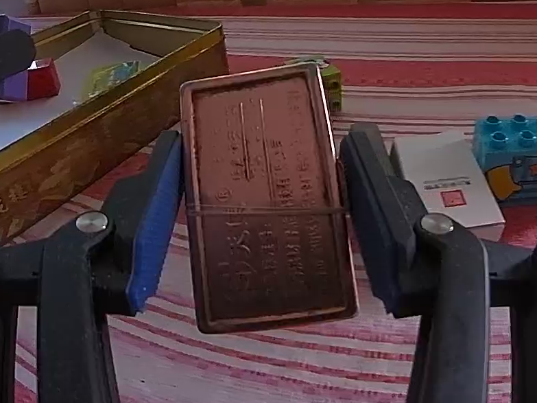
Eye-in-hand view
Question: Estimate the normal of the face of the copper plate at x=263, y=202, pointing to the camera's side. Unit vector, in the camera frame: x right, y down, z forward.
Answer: x=-0.12, y=-0.21, z=-0.97

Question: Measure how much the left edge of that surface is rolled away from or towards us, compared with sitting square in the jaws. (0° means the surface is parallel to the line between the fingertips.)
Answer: Away by 8°

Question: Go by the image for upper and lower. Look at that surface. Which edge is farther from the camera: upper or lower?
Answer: Upper

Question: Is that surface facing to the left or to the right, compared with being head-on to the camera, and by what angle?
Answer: Left by 8°

